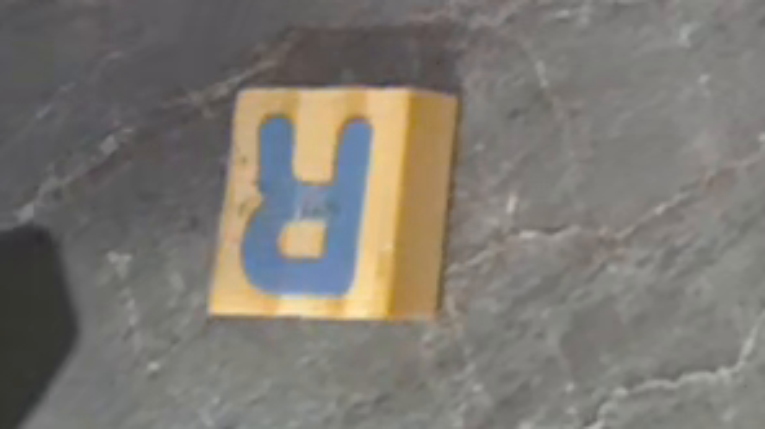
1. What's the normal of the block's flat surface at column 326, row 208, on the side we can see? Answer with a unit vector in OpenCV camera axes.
[-0.50, -0.04, -0.86]
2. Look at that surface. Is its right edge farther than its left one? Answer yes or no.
no
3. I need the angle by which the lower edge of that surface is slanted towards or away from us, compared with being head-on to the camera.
towards us by 3 degrees
